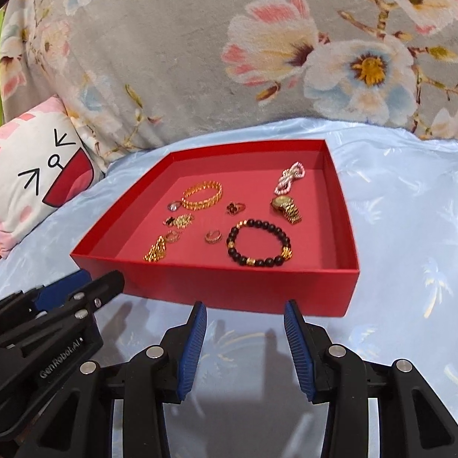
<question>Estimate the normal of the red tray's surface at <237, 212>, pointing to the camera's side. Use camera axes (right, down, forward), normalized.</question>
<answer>x=-0.20, y=-0.77, z=-0.61</answer>
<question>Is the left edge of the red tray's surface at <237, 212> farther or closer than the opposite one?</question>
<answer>farther</answer>
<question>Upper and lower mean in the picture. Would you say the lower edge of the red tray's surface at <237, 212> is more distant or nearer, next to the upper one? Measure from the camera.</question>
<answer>nearer</answer>
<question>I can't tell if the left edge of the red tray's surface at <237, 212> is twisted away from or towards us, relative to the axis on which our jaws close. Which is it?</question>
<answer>away from us</answer>
